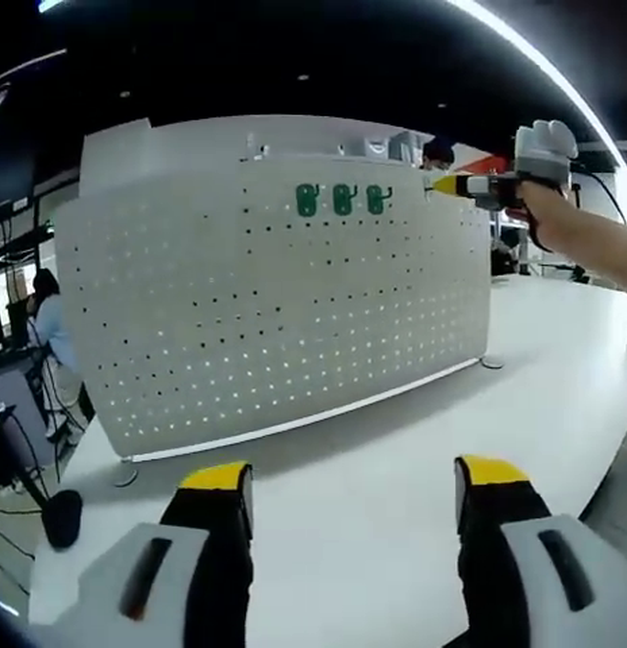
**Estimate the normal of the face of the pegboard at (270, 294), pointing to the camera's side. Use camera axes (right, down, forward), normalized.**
(0.33, 0.22, -0.92)

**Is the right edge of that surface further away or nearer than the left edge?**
further away

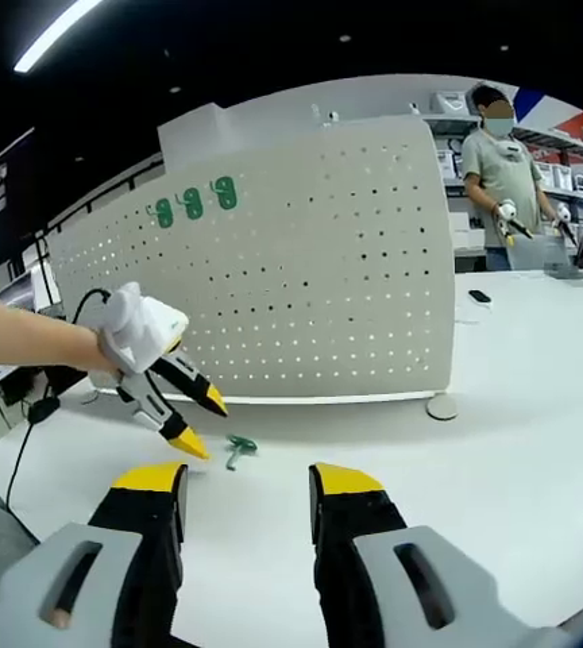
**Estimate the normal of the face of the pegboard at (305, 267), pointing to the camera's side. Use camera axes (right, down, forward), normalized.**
(-0.20, 0.35, -0.92)

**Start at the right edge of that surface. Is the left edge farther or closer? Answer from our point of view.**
farther

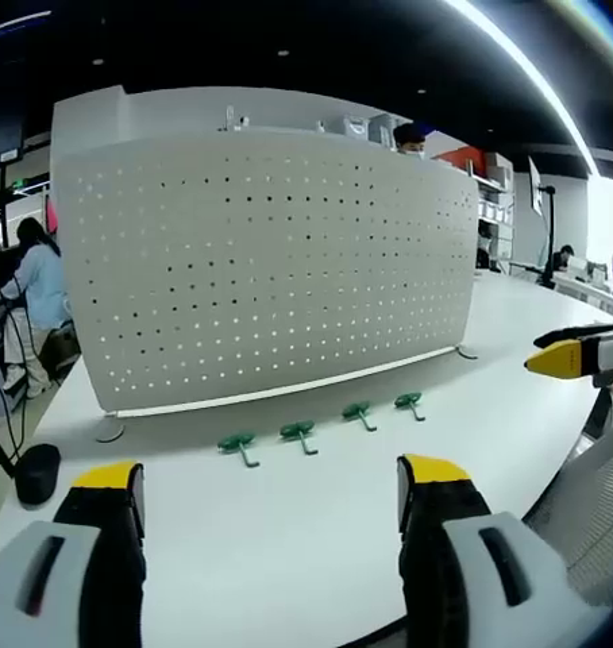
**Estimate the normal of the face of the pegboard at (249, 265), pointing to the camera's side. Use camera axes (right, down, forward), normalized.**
(0.39, 0.33, -0.86)

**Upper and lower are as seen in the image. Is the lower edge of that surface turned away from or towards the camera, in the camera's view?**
away from the camera

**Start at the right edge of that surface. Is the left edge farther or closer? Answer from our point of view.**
closer

